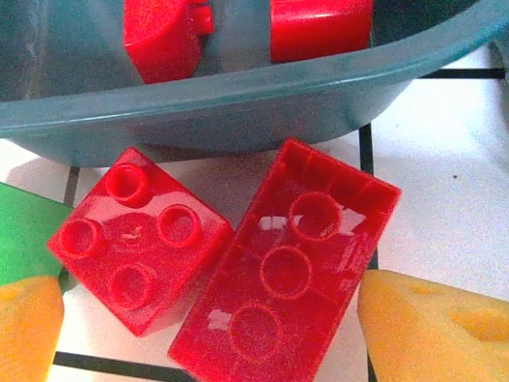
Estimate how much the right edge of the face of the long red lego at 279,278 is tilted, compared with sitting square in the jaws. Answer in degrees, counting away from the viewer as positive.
-7
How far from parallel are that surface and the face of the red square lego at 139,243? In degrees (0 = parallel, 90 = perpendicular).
2°
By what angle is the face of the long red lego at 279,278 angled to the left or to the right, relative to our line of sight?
3° right
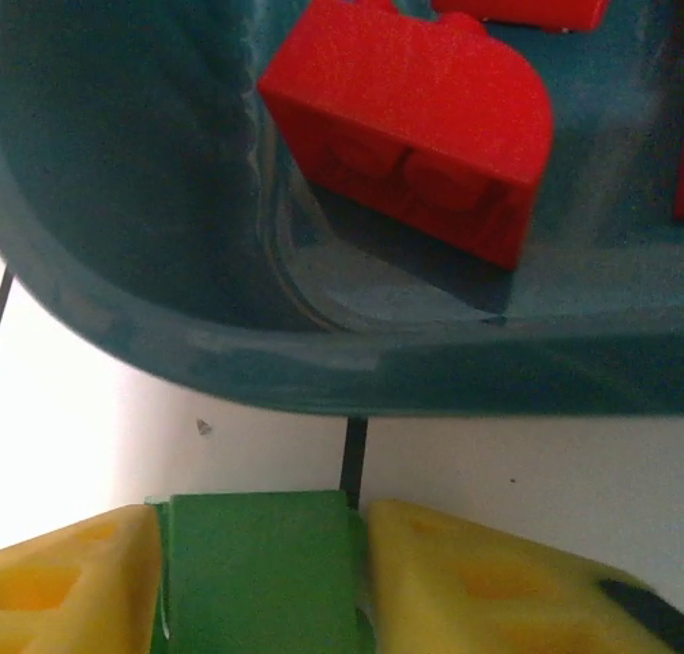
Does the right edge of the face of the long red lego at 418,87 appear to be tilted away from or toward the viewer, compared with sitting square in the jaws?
toward
